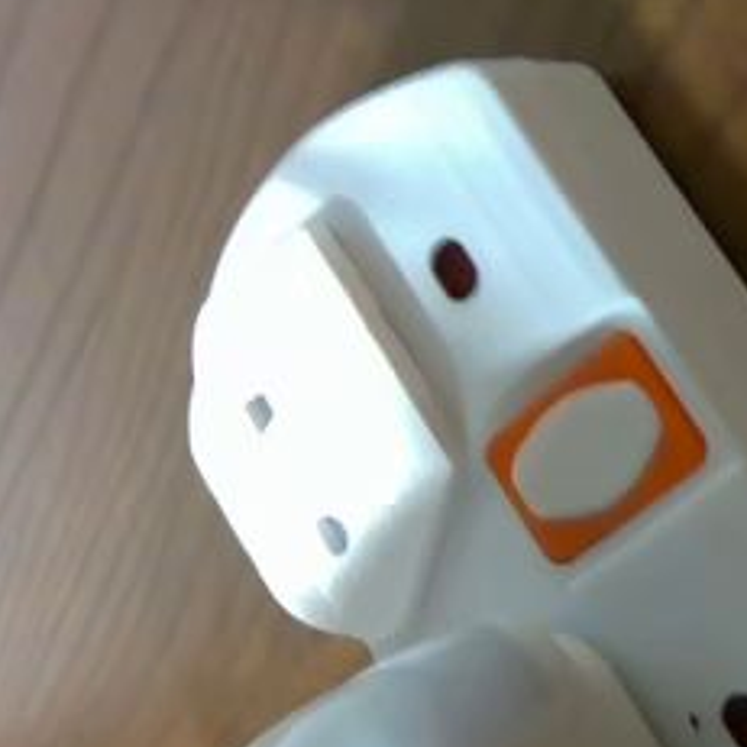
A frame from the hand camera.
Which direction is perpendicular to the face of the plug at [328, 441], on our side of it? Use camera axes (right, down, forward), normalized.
[-0.81, 0.20, -0.54]
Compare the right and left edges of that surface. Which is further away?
Left.
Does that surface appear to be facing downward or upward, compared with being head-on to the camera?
Down.
